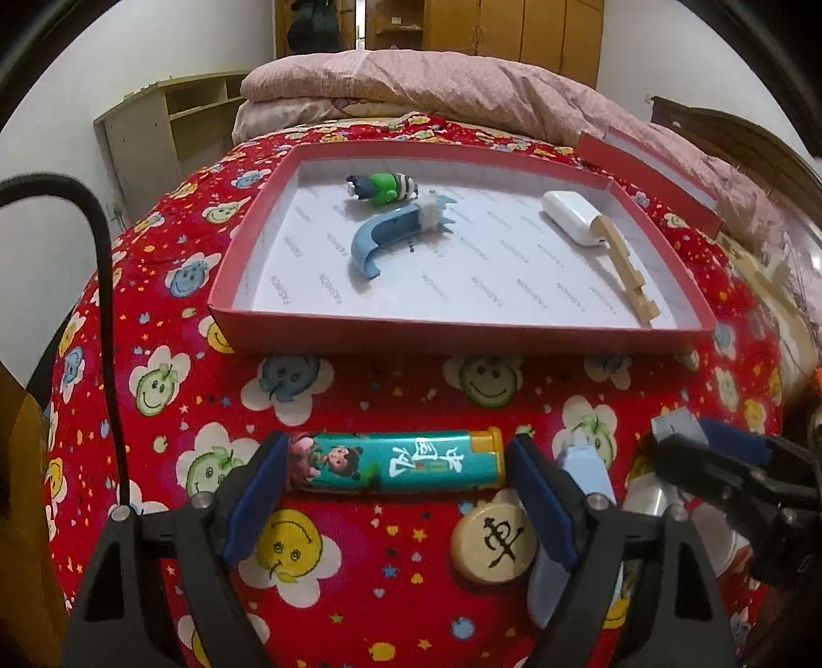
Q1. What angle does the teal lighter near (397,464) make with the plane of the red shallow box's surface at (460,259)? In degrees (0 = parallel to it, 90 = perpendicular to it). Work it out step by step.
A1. Ends: right (504,461); left (290,458)
Axis, left to right (right, down, forward): [1.00, 0.01, 0.04]
Other normal: [0.08, -0.58, -0.81]
Result: 2°

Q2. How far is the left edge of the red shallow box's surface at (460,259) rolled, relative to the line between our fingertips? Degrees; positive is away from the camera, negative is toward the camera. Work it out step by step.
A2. Normal (right, down, forward): [0.08, -0.58, -0.81]
Line between the fingertips: [1.00, 0.01, 0.06]
Result: -1

